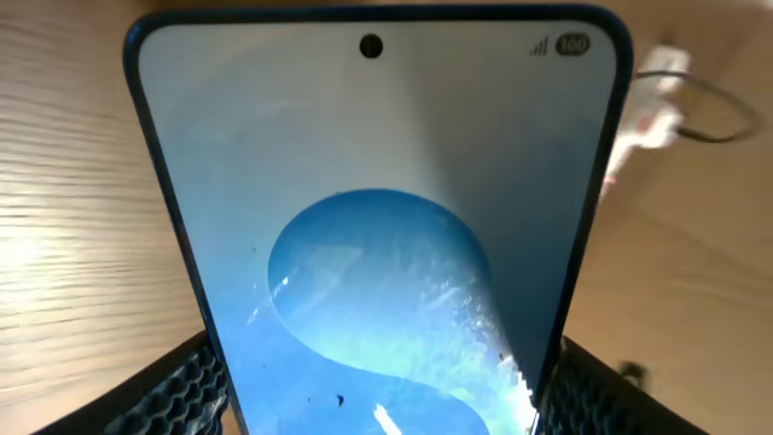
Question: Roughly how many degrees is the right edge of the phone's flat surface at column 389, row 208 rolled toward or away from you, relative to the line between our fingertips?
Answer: Toward by 1°.

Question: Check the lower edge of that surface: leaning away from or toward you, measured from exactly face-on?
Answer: Away.

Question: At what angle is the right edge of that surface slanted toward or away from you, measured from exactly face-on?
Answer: Toward by 1°.

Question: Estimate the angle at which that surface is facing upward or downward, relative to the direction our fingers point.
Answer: Up by 2°.

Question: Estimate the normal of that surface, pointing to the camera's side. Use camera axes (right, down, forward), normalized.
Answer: x=-0.03, y=0.41, z=-0.91

